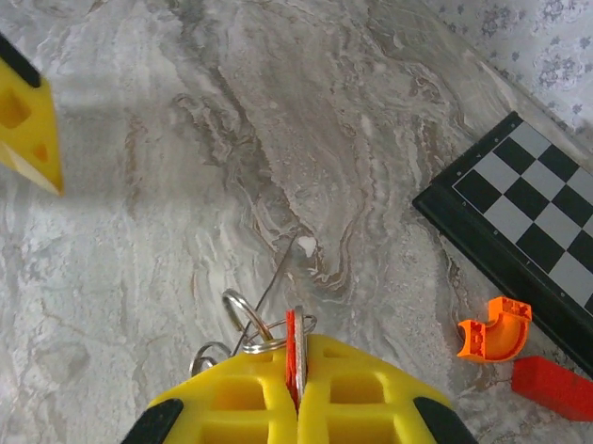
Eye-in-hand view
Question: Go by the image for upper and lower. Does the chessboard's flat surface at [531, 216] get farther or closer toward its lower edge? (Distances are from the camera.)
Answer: closer

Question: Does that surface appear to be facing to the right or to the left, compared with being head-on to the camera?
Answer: right

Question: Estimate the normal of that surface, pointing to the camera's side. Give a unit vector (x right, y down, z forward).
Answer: (0.18, -0.44, -0.88)

